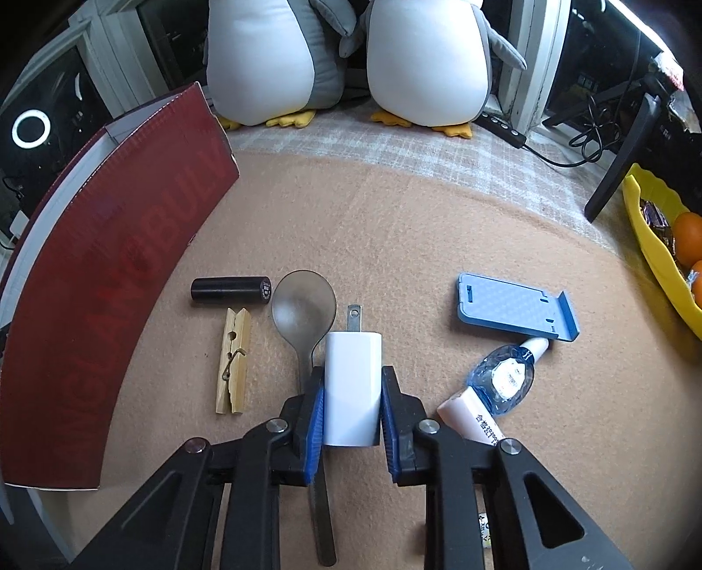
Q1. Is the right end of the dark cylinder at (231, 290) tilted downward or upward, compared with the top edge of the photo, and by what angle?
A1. 0°

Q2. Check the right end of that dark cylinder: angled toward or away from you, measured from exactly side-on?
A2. toward me

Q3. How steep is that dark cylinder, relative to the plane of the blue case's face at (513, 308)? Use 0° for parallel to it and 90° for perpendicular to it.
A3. 1°

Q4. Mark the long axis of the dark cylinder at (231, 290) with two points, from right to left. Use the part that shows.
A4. (271, 290) and (191, 291)

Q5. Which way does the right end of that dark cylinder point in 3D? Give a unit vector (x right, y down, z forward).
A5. (1.00, 0.01, -0.08)

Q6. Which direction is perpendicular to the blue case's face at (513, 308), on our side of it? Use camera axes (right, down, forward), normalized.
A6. (-0.03, -0.69, -0.73)

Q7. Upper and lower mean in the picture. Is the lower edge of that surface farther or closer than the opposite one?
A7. closer

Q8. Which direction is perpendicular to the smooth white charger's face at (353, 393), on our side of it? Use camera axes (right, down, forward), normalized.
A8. (-0.03, -0.39, -0.92)

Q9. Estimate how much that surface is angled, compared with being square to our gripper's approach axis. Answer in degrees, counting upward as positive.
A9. 33

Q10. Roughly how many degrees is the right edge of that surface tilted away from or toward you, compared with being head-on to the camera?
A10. toward me by 1°

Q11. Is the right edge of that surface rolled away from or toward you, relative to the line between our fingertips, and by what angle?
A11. toward me by 2°

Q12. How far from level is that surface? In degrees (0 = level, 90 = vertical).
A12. 6°

